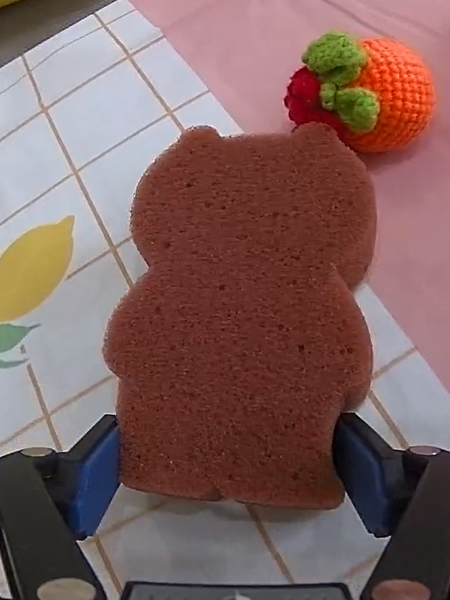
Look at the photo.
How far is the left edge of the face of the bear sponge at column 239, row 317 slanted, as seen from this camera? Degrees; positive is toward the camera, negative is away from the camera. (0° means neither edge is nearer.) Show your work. Normal (right, down, forward): [-0.18, -0.42, -0.89]
Result: -9
